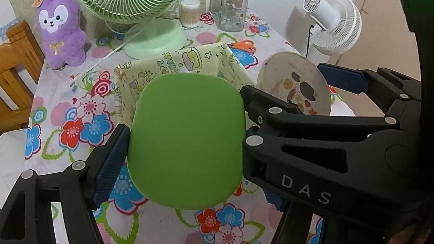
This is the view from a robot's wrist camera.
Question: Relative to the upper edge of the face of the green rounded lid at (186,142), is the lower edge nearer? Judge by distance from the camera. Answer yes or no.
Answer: Yes.

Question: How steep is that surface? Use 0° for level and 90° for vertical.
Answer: 13°.

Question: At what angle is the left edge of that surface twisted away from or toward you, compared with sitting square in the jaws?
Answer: 2° away.

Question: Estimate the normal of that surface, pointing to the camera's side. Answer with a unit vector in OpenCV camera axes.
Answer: (0.12, -0.30, -0.94)

